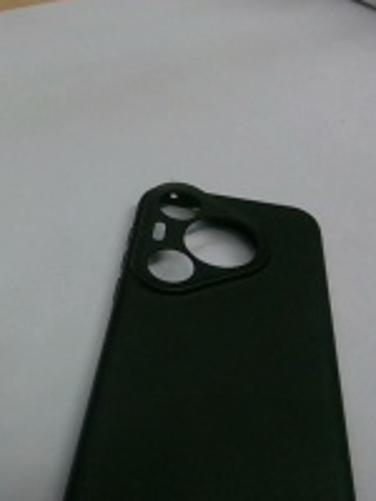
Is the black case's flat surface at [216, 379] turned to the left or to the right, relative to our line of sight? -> to the right
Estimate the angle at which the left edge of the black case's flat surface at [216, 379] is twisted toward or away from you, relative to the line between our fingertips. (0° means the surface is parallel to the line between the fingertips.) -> toward me by 2°
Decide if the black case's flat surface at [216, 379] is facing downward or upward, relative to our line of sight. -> upward
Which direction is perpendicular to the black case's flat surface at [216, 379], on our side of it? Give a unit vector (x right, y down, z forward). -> (0.14, -0.70, -0.70)
